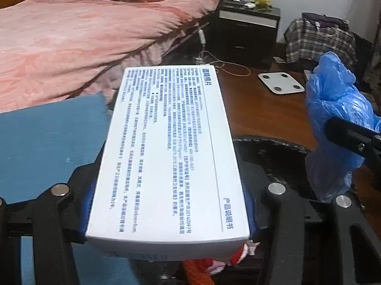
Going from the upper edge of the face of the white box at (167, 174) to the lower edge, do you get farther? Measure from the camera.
No

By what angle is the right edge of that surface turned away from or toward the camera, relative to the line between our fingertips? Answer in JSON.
{"direction": "toward", "degrees": 3}

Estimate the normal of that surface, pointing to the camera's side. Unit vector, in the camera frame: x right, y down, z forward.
[0.03, -0.63, -0.78]

